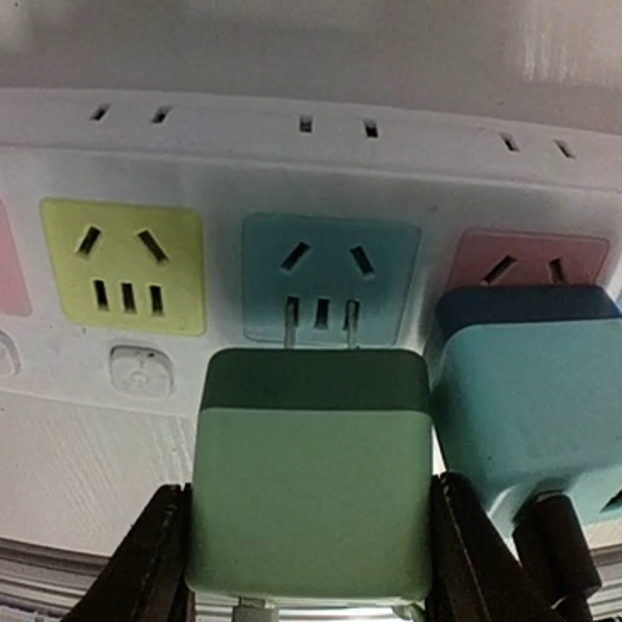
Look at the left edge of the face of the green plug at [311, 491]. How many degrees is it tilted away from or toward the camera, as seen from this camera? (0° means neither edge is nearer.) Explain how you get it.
Normal (right, down, forward): x=-0.04, y=-0.51, z=-0.86
Result: Away from the camera by 2°.
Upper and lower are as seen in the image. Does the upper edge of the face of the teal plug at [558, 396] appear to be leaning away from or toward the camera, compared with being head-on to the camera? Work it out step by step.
Normal (right, down, forward): x=0.01, y=-0.65, z=-0.76
Result: Away from the camera.
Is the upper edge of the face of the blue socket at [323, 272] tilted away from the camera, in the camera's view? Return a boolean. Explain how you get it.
Normal (right, down, forward): x=-0.02, y=0.67, z=-0.74
Result: False
